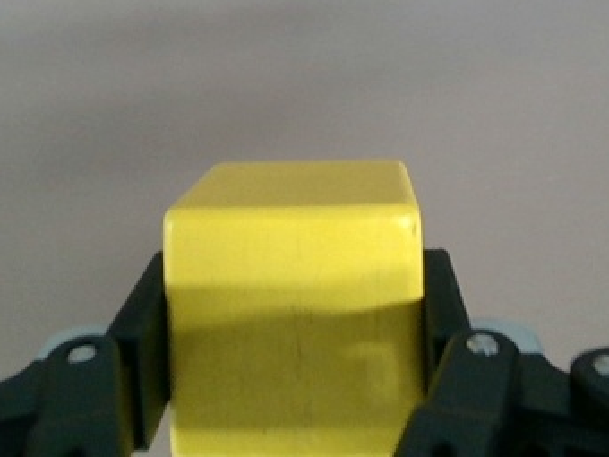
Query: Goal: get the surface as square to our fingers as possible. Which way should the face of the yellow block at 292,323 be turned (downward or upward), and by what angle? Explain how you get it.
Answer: Normal (right, down, forward): [-0.09, 0.23, -0.97]
Fingers: [0.05, -0.38, 0.92]
Result: turn it 9 degrees downward
